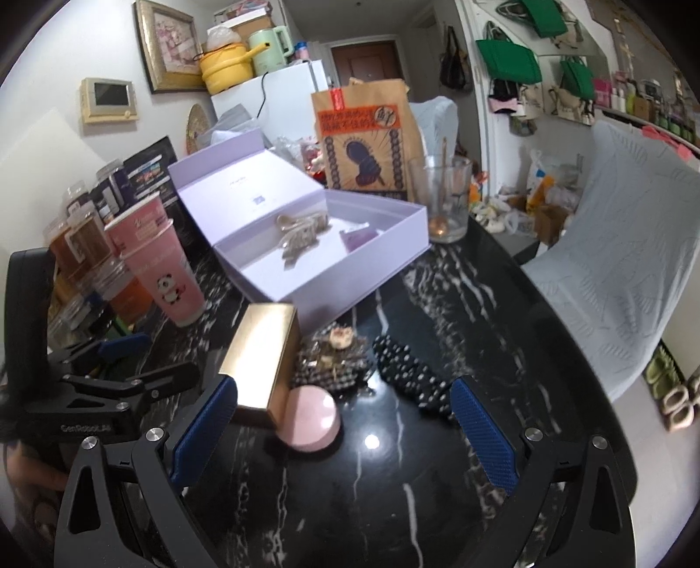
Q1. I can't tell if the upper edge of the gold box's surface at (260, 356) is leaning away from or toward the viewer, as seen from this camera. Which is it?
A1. away from the viewer

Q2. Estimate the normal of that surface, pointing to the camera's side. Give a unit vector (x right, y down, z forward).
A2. x=-0.03, y=-0.79, z=-0.61

